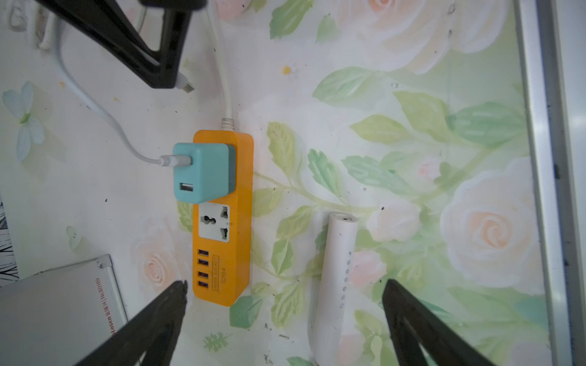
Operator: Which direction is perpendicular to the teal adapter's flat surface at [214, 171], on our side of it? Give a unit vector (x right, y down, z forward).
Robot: [0.93, 0.13, -0.35]
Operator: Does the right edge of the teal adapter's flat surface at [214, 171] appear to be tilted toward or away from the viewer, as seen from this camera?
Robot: away
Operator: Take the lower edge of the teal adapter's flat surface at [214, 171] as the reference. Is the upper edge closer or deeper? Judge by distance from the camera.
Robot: closer
